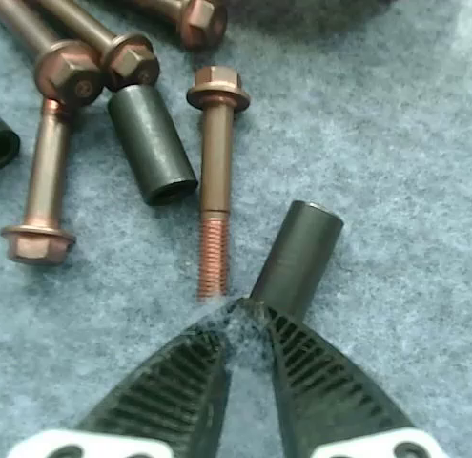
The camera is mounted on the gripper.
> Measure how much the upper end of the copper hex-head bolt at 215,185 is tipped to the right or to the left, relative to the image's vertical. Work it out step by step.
Ends: upper 220,66; lower 210,298
Result: 2 deg right
